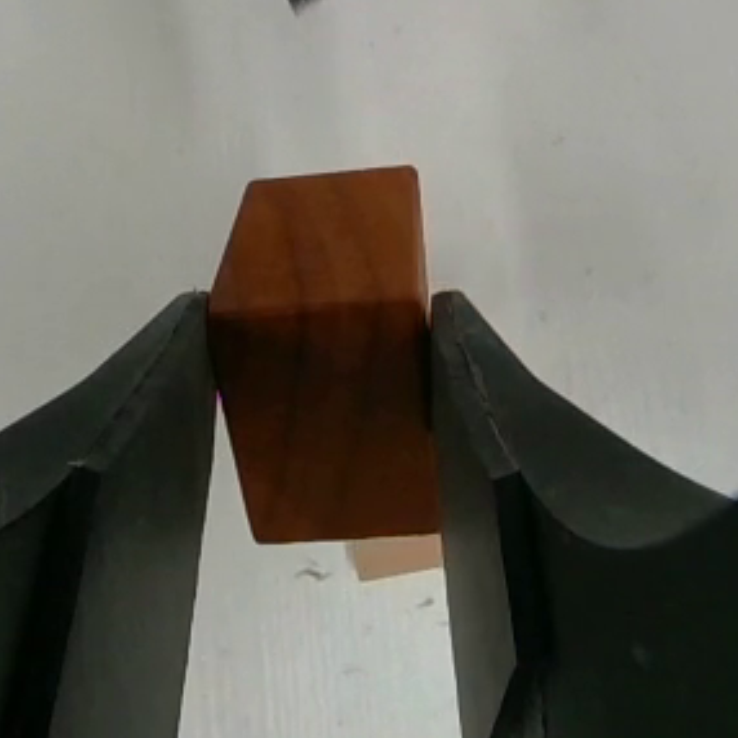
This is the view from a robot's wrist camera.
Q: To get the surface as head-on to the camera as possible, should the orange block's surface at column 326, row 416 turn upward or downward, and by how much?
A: Turn it 38° upward.
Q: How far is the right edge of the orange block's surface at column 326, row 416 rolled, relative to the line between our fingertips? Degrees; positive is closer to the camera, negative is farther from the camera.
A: -1
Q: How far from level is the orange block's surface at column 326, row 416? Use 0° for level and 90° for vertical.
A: 38°.
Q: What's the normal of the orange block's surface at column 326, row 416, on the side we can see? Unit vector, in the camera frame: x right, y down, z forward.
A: [0.02, 0.58, -0.82]
